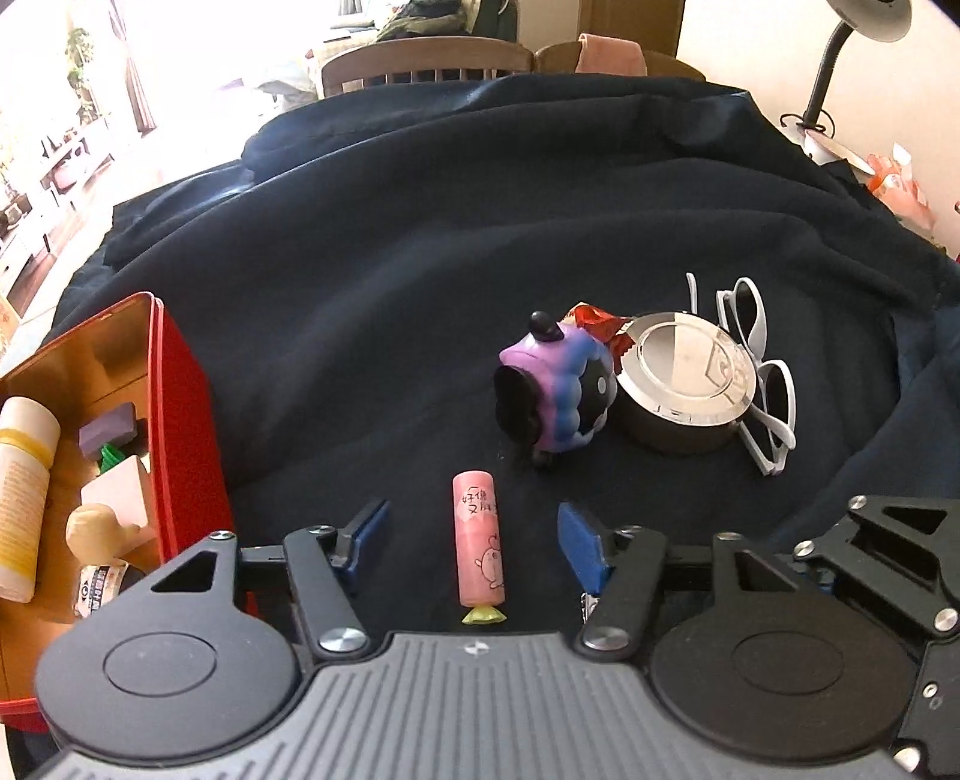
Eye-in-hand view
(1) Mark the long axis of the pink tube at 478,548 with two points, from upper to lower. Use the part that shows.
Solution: 472,470 and 484,624
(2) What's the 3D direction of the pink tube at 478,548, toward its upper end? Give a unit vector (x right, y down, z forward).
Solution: [-0.07, -0.83, 0.55]
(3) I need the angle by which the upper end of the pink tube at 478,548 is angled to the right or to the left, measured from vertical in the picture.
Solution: 4° left
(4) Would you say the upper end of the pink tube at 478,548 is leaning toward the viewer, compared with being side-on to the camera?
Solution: No
